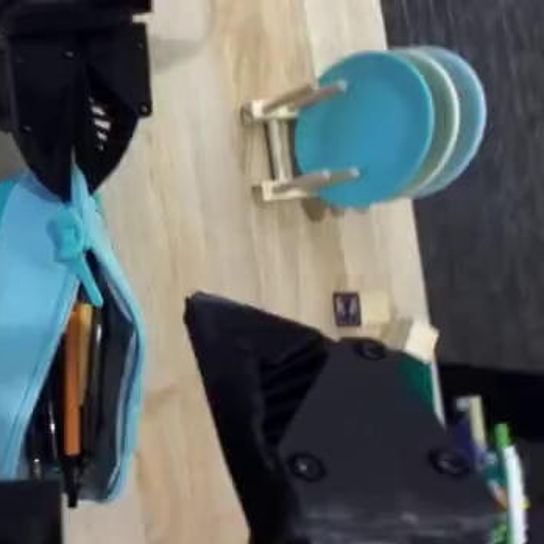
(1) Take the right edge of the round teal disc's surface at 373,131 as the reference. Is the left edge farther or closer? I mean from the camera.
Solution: Farther
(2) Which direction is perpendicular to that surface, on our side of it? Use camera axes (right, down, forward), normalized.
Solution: [-0.68, 0.08, -0.73]
